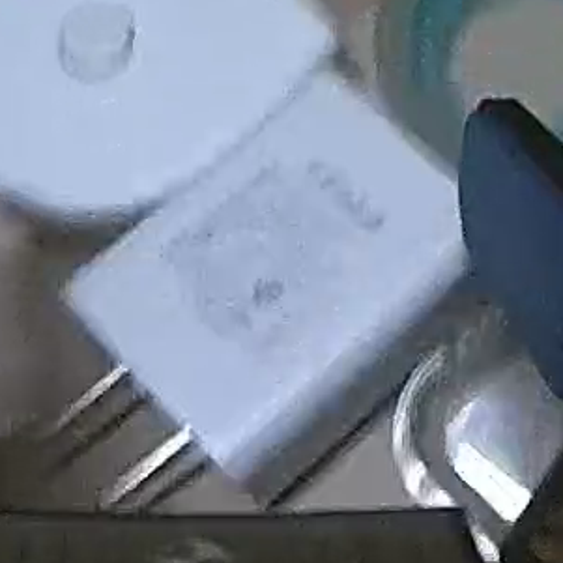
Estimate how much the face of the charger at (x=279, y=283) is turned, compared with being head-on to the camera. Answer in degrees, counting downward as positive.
-18
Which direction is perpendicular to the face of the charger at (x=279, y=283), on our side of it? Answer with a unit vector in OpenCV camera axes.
[-0.09, -0.30, -0.95]
